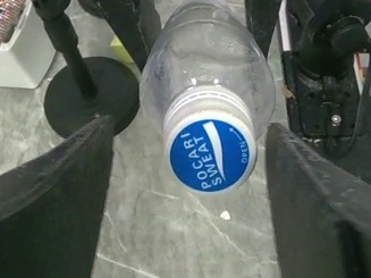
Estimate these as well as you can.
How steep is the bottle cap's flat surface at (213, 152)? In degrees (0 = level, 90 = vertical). 52 degrees.
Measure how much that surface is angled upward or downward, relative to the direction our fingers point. Up by 32 degrees.
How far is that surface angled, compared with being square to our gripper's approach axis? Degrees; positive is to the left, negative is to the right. -1
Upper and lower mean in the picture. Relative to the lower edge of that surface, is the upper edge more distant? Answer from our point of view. No.
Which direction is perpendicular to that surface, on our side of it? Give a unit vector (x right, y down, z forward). (-0.04, 0.44, -0.90)
